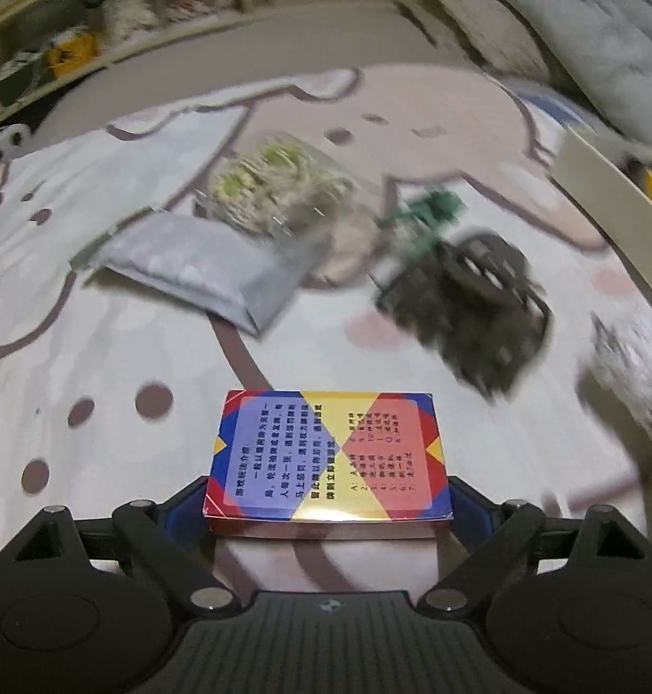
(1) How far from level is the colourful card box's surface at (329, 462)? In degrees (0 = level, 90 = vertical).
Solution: 7 degrees
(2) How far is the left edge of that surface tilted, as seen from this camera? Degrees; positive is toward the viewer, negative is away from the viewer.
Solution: 0
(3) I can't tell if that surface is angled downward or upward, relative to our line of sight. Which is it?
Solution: Up
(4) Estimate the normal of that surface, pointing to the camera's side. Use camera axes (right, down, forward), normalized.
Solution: [0.00, -0.65, -0.76]
